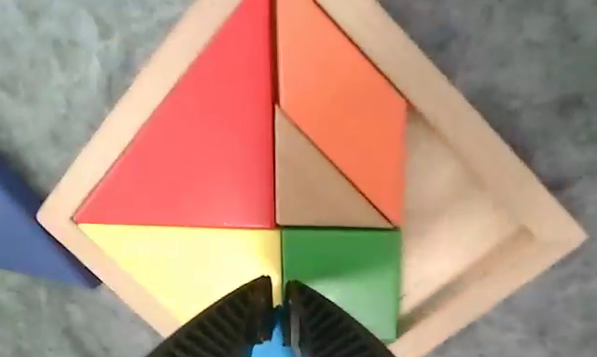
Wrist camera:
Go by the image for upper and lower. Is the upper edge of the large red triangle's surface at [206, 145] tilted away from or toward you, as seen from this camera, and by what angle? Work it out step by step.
Normal (right, down, forward): x=-0.15, y=0.20, z=-0.97
Result: toward by 8°
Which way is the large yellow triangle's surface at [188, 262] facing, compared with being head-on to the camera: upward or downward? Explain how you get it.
Normal (right, down, forward): x=-0.17, y=0.24, z=-0.96
Result: down
